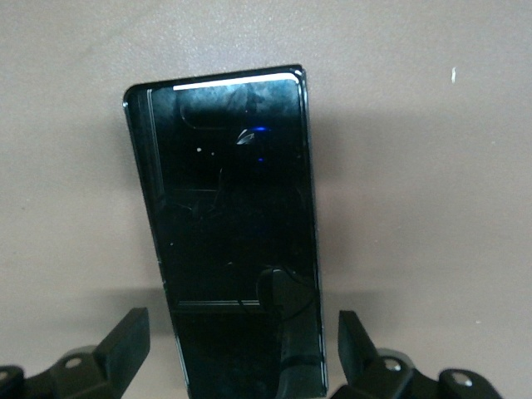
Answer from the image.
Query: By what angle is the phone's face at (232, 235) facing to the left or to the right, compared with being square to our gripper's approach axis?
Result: 0°
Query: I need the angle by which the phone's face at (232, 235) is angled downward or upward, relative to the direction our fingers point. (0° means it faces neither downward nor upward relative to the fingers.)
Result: 10° down
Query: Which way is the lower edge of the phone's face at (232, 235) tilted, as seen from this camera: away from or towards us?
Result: away
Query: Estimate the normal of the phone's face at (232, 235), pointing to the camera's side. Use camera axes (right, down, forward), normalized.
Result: [0.00, 0.28, -0.96]
